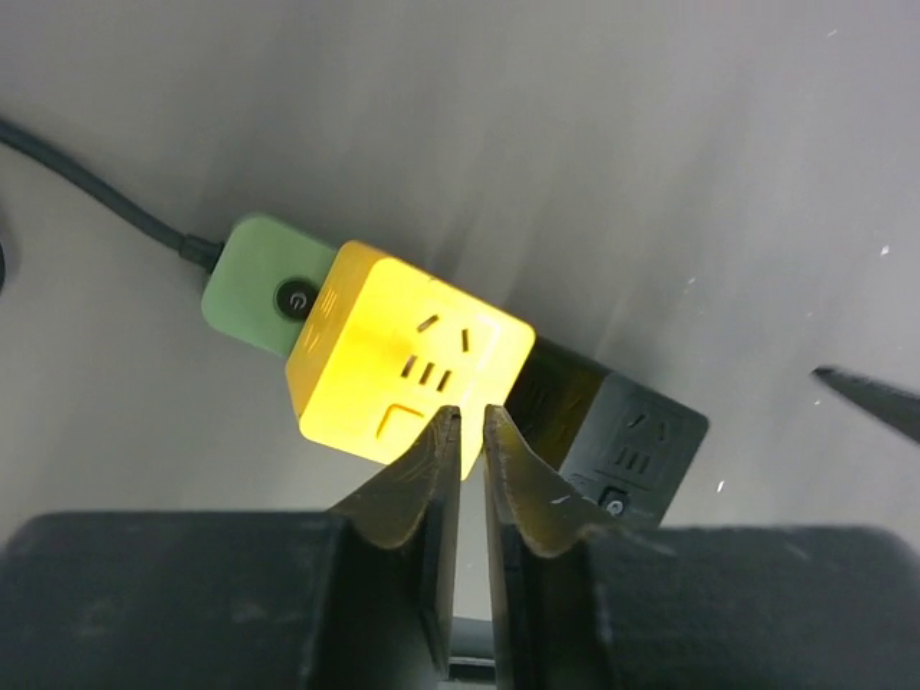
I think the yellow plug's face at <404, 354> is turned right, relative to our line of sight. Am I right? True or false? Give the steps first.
Normal (right, down, forward): x=0.32, y=0.24, z=-0.92
Result: True

